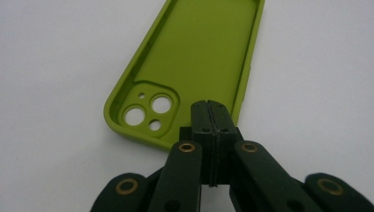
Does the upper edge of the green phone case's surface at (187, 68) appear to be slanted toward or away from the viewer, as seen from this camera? Away
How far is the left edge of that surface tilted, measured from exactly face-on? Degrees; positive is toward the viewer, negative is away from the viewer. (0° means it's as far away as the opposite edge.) 2
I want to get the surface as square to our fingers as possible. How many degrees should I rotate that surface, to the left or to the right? Turn it left by 2 degrees
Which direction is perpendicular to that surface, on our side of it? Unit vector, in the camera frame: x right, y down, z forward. (0.02, -0.42, -0.91)
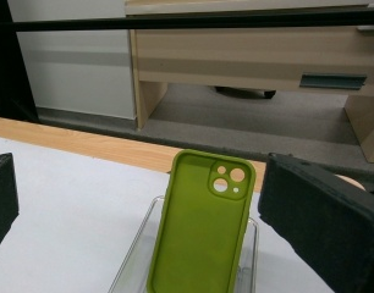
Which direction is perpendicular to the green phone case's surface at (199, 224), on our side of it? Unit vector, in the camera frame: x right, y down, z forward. (-0.10, -0.18, -0.98)
